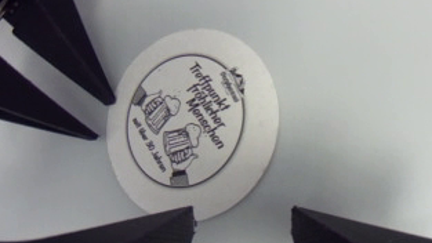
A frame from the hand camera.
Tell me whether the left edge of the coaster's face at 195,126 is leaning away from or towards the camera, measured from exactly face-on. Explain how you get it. Normal (right, down, forward): [-0.38, -0.16, -0.91]
Result: Away.
